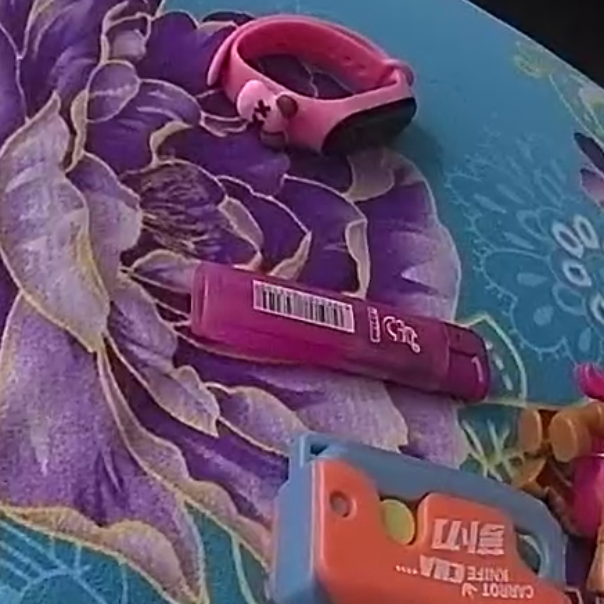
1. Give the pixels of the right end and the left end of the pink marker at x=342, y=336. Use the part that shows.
x=494, y=375 and x=189, y=301
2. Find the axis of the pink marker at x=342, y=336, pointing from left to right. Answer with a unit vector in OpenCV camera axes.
(0.91, 0.21, 0.36)
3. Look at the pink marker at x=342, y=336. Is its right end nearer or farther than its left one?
farther
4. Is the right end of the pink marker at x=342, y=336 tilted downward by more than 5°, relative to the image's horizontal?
yep
